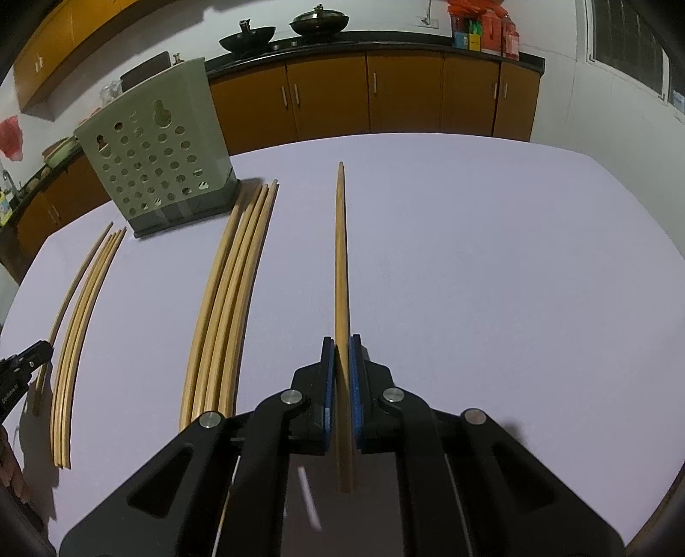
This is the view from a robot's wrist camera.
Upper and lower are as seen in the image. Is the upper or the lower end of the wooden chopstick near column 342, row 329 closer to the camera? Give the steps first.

Ends: upper column 340, row 162; lower column 344, row 493
Axis, lower to upper (right, down, forward): x=-0.01, y=-0.75, z=0.66
Result: lower

